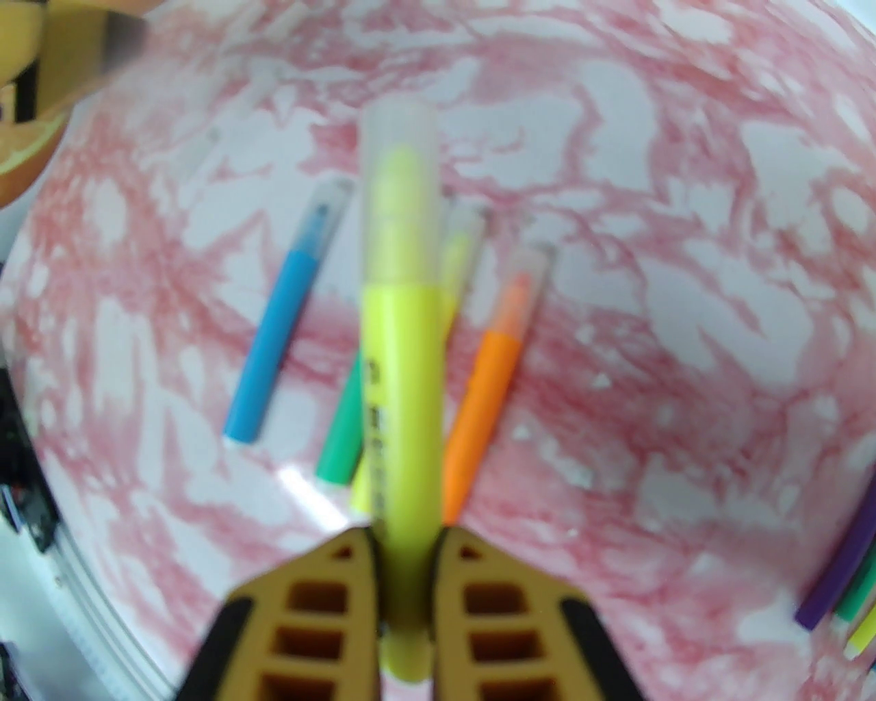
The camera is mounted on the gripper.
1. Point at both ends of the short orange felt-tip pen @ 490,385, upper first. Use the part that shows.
533,245 and 440,522
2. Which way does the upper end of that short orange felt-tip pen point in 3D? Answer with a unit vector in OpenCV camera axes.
[0.33, -0.94, 0.11]
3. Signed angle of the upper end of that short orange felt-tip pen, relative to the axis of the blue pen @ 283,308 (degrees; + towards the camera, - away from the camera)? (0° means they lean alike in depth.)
-1
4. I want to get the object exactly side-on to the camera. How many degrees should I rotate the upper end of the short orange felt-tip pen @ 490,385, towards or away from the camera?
Turn it towards the camera by 5°.
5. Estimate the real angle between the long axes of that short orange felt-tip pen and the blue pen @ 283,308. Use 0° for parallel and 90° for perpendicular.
1°.
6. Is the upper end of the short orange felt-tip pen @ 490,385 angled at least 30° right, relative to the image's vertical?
Nope.
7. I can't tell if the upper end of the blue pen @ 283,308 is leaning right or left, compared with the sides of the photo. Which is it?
Right.
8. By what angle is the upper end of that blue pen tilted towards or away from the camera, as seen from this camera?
Away from the camera by 4°.
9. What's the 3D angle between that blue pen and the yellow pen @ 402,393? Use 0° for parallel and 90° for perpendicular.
22°.
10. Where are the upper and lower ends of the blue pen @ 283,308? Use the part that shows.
339,179 and 237,440
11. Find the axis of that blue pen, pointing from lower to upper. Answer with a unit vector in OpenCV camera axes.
[0.34, -0.94, 0.10]
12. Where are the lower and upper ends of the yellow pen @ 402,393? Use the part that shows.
406,682 and 401,94
